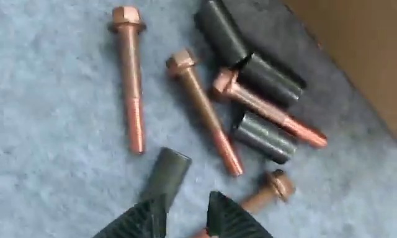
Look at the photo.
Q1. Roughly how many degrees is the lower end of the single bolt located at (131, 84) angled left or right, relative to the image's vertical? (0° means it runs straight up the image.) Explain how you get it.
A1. Ends: lower (137, 153); upper (125, 6)
Result: Right by 5°

